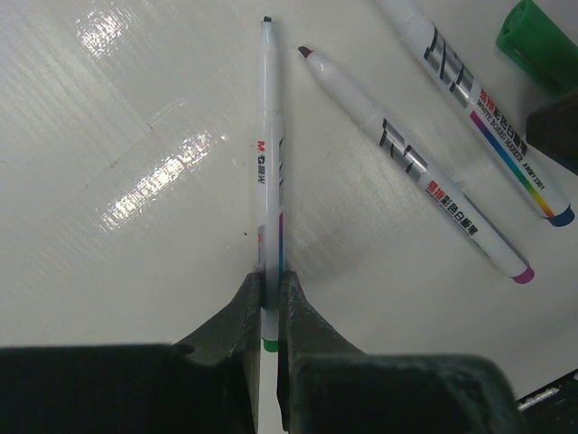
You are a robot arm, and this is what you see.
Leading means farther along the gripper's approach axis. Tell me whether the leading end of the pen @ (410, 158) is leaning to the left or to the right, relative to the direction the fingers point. Left
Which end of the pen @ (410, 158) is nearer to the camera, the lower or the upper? Upper
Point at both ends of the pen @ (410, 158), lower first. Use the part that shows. (529, 281) and (300, 46)
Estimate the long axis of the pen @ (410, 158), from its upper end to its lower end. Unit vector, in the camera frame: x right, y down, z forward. x=0.74, y=0.63, z=0.23
